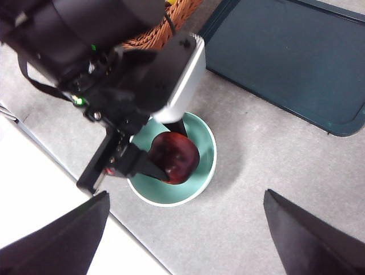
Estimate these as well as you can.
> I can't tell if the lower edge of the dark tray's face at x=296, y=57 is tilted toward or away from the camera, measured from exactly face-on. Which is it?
Toward
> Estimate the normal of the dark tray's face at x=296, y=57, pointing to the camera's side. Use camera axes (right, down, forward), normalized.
(-0.31, -0.31, -0.90)
